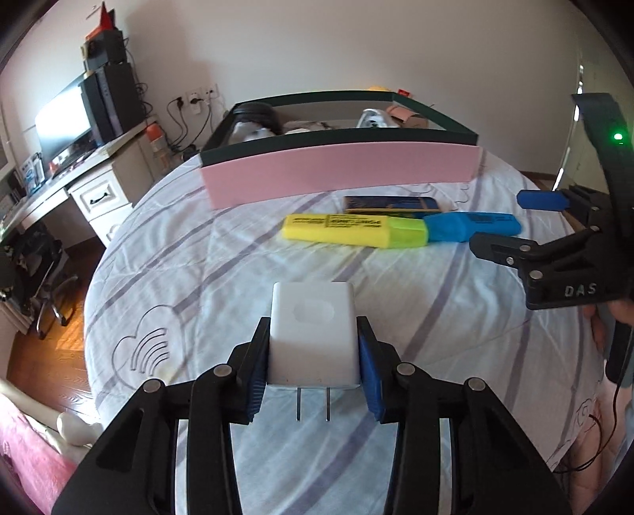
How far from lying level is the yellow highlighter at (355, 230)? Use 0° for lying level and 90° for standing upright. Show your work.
Ends: right (428, 236); left (282, 226)
Axis, left to right (right, down, forward): x=0.99, y=0.07, z=-0.13
Up: x=-0.06, y=-0.69, z=-0.72
Result: 1°
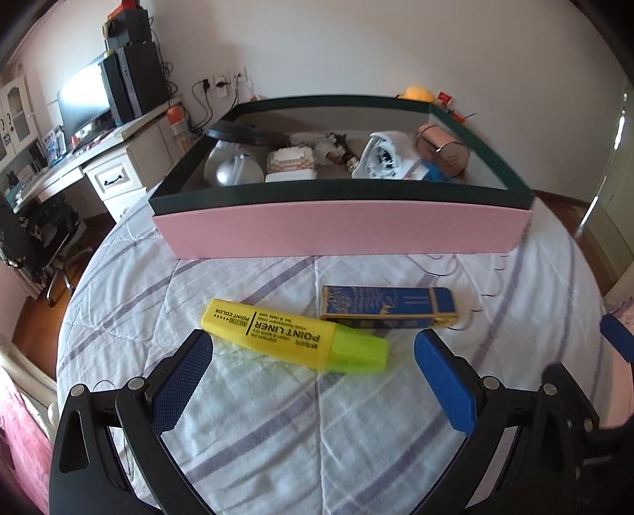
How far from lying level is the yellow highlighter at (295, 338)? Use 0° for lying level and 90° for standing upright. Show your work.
Ends: right (387, 357); left (204, 310)
Axis, left to right (right, down, forward): x=0.96, y=0.17, z=-0.20
Up: x=-0.04, y=-0.65, z=-0.76
Result: 0°
